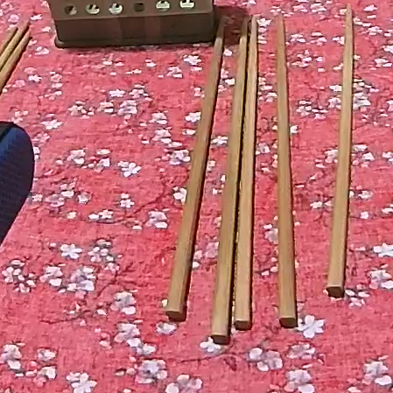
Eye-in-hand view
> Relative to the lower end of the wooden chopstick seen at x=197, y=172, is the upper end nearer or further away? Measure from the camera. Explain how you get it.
Ends: upper x=222, y=22; lower x=174, y=321
Axis, lower to upper (right, down, forward): (0.12, -0.75, 0.65)
Result: Further away
